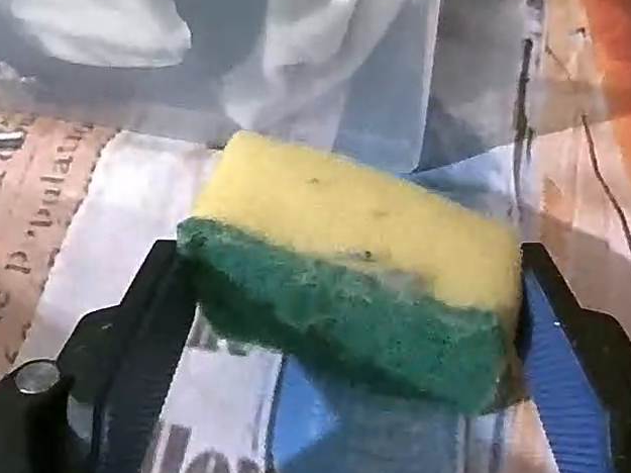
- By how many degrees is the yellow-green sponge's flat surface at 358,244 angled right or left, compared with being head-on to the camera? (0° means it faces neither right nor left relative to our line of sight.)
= Right by 5°.
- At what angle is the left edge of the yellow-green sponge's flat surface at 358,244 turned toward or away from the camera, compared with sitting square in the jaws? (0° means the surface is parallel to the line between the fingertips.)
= Toward the camera by 4°.
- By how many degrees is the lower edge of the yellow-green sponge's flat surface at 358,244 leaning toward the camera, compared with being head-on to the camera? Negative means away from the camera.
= 31
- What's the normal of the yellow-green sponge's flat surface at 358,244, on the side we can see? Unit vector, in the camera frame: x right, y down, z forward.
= [0.03, -0.52, -0.85]
